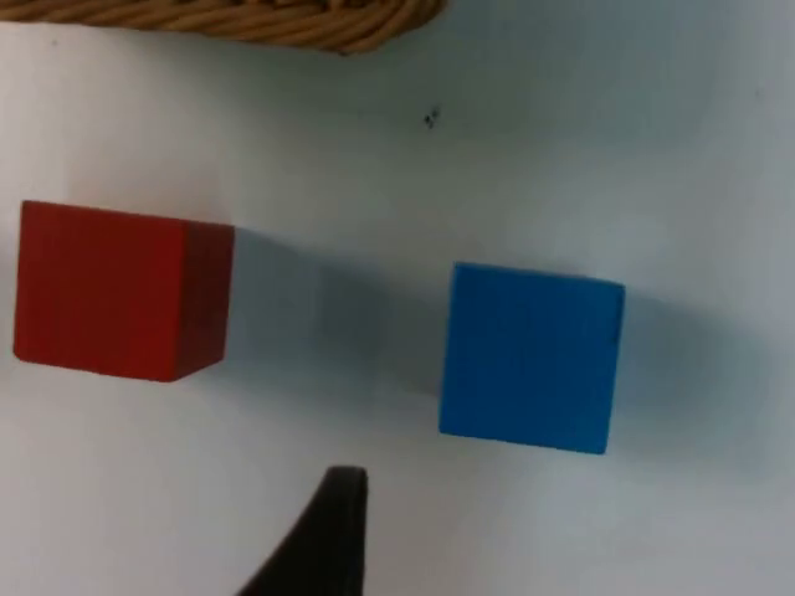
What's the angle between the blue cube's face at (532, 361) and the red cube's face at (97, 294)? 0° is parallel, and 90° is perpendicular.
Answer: 1 deg
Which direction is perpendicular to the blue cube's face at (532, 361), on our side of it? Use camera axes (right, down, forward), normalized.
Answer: (-0.08, 0.04, -1.00)
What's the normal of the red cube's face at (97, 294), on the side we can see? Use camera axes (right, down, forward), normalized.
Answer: (-0.09, 0.04, -1.00)
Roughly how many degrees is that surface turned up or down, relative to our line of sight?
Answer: 3 deg down
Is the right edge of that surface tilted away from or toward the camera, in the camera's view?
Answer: toward the camera
